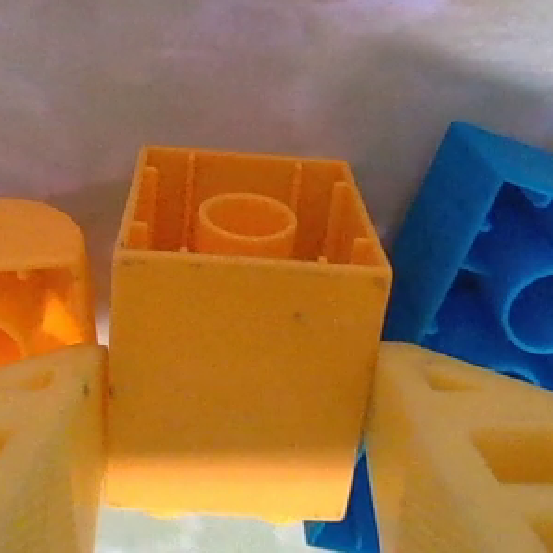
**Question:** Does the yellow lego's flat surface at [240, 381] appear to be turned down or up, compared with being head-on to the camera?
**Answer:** Down

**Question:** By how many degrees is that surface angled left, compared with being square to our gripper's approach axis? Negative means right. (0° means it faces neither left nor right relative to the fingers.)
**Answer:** -3

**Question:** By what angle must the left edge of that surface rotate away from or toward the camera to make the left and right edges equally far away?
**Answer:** Turn it 3° away from the camera

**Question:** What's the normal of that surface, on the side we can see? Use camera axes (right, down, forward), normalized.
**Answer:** (0.09, 0.49, -0.87)

